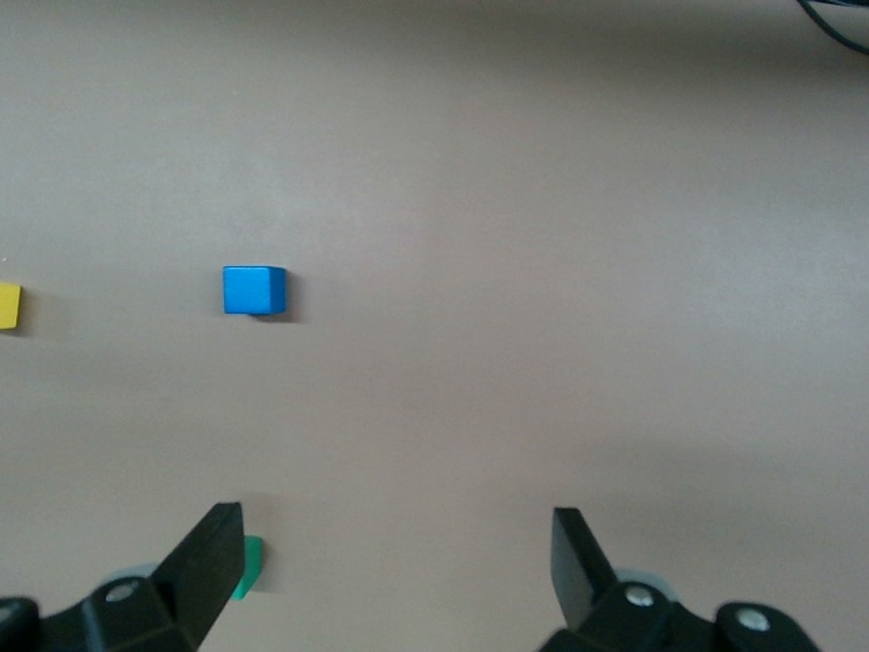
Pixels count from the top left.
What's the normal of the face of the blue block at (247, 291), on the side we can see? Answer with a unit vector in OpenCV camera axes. x=-0.02, y=0.08, z=-1.00
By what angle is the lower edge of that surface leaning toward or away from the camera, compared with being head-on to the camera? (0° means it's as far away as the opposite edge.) Away from the camera by 1°
